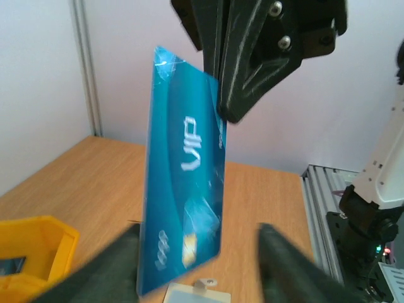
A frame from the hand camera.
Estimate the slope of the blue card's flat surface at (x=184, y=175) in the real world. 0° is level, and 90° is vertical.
70°
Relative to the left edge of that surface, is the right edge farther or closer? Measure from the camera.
farther
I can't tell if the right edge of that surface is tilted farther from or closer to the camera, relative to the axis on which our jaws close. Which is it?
farther
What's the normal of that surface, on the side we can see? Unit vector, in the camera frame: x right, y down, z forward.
x=0.81, y=0.01, z=-0.58
